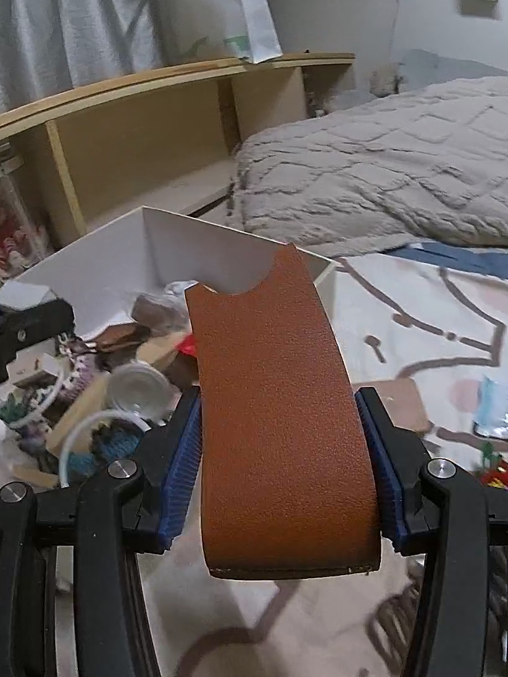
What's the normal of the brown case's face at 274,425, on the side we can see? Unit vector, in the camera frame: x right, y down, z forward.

x=-0.14, y=-0.59, z=-0.80

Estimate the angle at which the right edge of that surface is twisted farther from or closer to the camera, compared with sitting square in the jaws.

Closer by 5°.

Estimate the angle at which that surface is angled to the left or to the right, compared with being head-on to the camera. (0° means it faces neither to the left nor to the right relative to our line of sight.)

Left by 6°.

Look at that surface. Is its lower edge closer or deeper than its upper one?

Closer.

